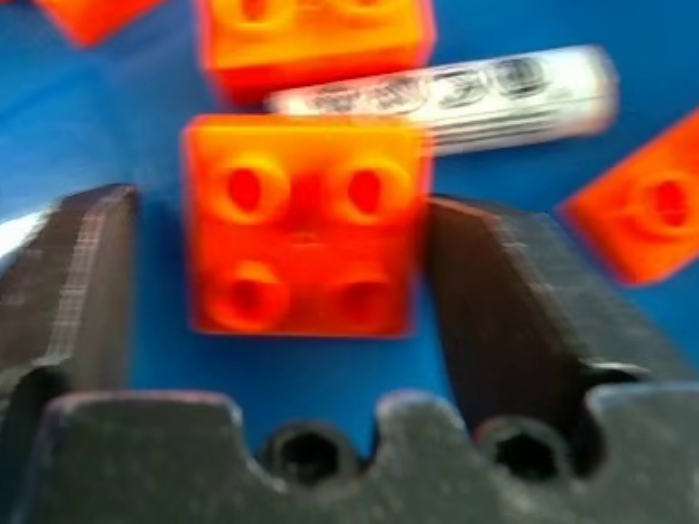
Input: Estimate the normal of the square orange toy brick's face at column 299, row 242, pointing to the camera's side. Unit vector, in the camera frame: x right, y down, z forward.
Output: [0.01, 0.30, -0.95]
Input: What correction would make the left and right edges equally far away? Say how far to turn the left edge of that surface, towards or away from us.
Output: turn it 3 deg towards us
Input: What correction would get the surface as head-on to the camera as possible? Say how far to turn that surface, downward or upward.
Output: turn it 16 deg up
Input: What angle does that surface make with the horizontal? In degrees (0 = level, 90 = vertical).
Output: 26 deg
